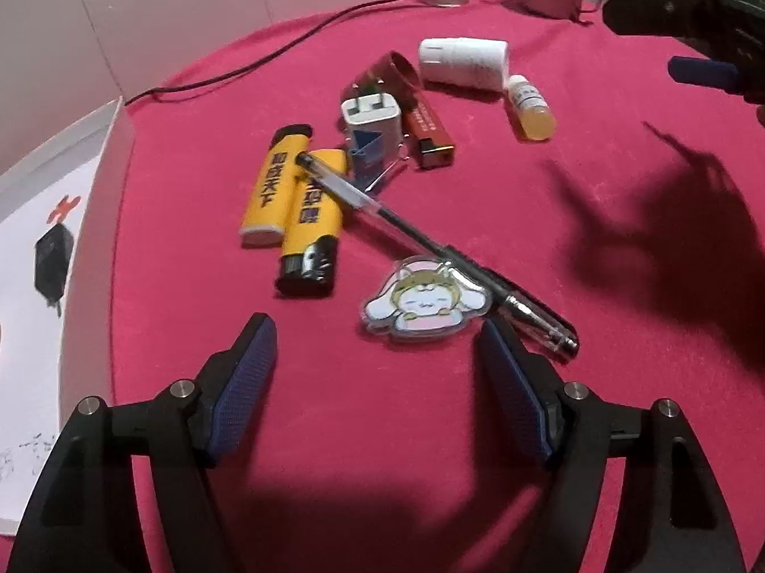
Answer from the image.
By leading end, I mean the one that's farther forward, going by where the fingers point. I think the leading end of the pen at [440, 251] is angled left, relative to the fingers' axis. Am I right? yes
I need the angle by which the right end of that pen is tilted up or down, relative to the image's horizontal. 33 deg down
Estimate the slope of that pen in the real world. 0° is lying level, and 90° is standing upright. 3 deg
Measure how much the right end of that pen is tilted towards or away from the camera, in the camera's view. 19 deg towards the camera
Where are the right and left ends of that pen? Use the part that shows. [581, 346] and [295, 157]
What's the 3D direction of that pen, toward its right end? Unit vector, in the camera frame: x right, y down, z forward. (0.75, 0.57, -0.32)
